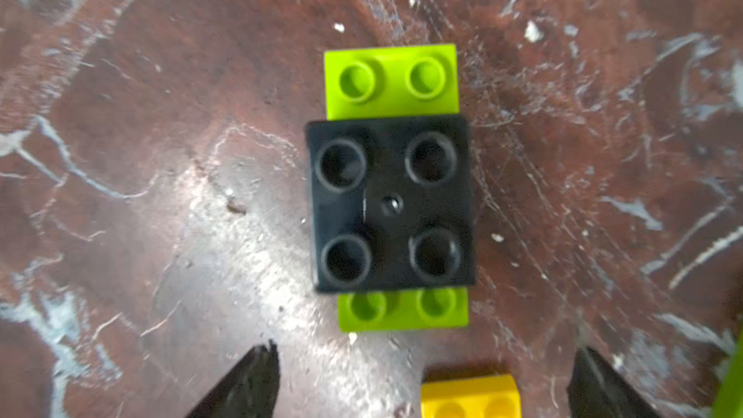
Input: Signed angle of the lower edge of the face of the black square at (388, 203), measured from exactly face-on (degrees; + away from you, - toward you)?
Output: 7
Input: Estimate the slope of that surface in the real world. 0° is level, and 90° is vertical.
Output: 3°
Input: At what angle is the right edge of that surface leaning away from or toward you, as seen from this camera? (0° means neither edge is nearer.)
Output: 5° toward me
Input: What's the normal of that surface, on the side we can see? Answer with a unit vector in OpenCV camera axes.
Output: [-0.14, 0.14, -0.98]
